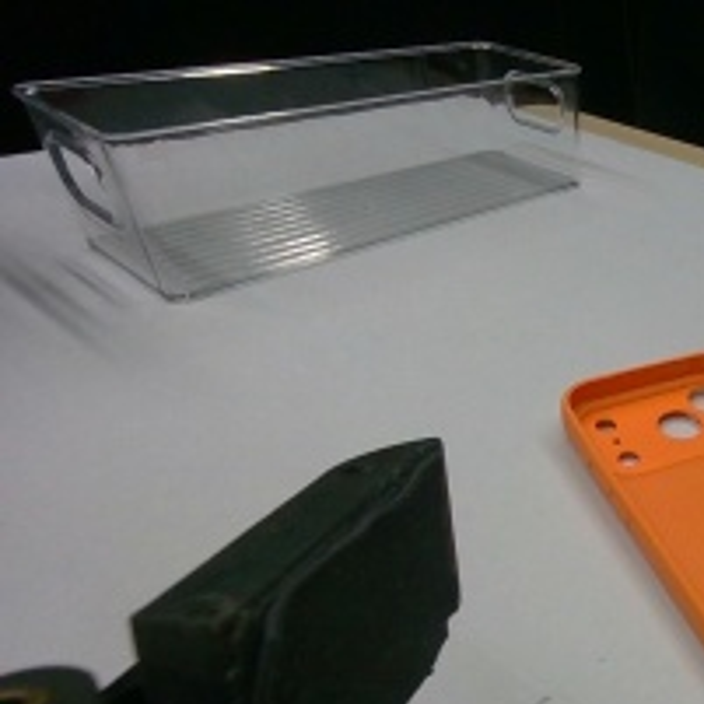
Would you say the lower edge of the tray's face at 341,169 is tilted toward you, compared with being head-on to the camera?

no

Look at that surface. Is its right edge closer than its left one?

no

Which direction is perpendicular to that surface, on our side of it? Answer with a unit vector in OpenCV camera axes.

x=0.53, y=0.40, z=-0.74

